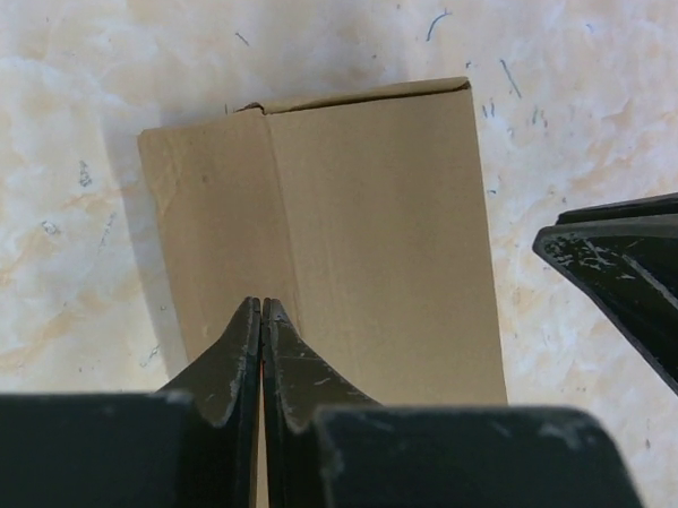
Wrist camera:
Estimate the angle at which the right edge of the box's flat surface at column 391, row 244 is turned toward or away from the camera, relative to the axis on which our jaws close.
away by 20°
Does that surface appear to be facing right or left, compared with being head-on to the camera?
right
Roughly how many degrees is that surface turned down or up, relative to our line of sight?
down by 4°
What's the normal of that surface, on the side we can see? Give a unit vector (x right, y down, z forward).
[0.49, 0.08, -0.87]
